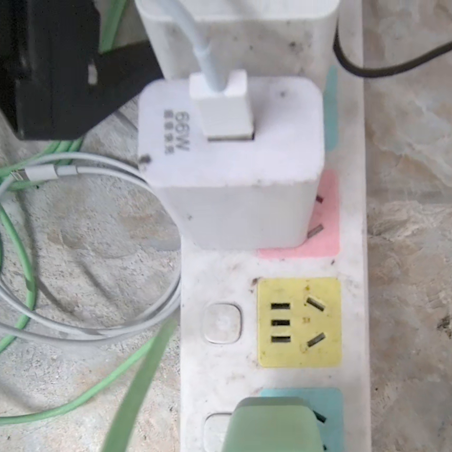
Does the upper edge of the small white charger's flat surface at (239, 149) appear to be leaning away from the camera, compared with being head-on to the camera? yes
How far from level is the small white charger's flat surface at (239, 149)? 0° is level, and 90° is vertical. 3°
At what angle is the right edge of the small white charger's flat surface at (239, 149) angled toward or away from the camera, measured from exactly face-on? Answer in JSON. {"direction": "toward", "degrees": 8}
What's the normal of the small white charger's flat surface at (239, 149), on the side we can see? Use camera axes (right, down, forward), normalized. x=-0.16, y=-0.37, z=-0.91
